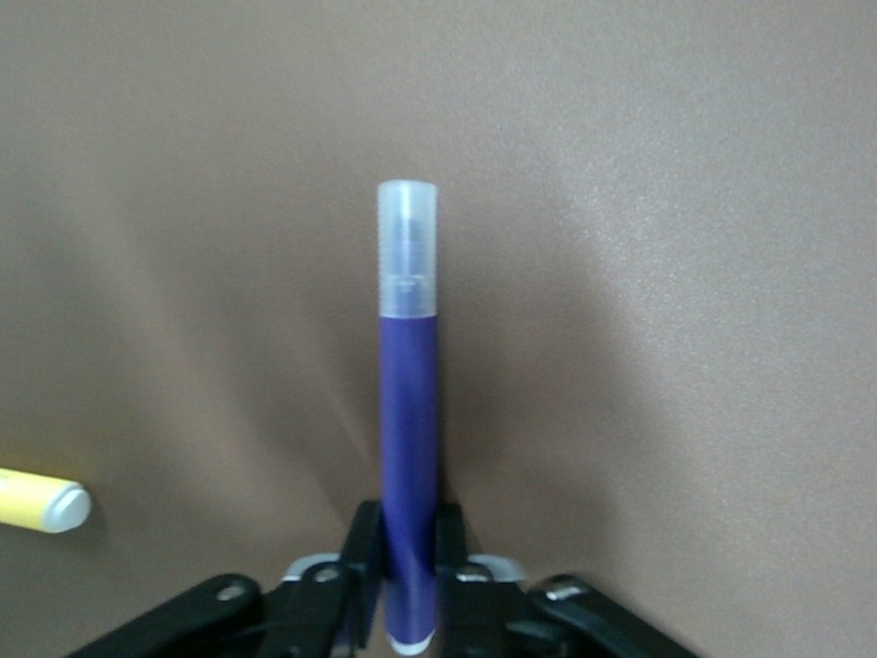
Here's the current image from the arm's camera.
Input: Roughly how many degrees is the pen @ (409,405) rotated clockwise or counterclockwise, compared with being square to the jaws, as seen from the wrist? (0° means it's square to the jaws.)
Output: Clockwise by 1°
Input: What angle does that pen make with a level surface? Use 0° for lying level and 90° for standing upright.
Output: 3°
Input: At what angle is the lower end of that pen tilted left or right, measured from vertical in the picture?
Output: 0°
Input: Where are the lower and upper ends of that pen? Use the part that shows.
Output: (410,654) and (407,181)
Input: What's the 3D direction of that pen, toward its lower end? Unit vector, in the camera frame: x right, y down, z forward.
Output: [0.00, 1.00, 0.07]
